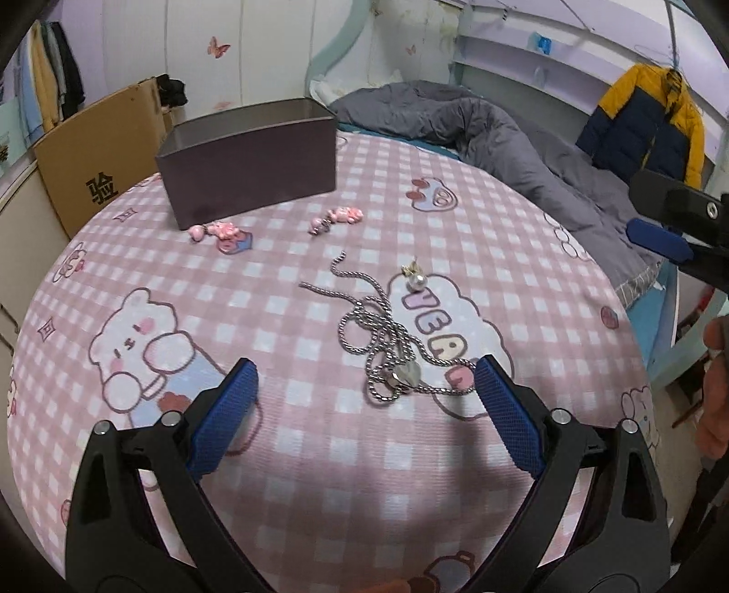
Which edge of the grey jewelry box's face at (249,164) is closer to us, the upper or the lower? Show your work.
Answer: Normal (right, down, forward): x=0.42, y=0.73, z=-0.53
Result: the upper edge
